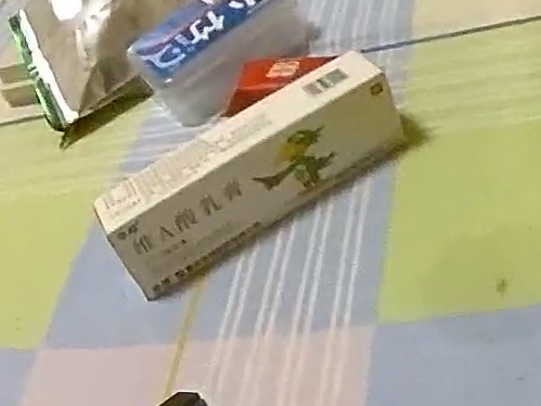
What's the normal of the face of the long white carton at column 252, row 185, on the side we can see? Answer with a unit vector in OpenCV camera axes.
x=0.39, y=0.47, z=-0.80

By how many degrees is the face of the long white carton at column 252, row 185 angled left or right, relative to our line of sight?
24 degrees right

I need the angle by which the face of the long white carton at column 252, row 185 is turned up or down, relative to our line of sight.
29 degrees down

